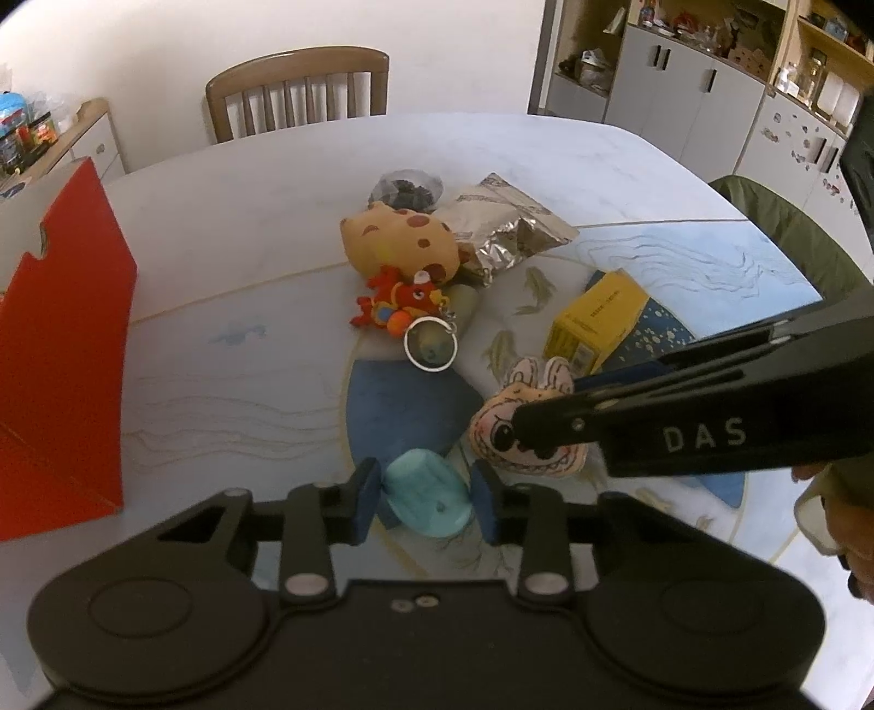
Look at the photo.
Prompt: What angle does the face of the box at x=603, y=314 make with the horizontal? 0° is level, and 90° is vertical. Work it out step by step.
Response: Normal (right, down, forward): [0.09, -0.62, -0.78]
Up: [0.08, -0.62, -0.78]
Result: 1°

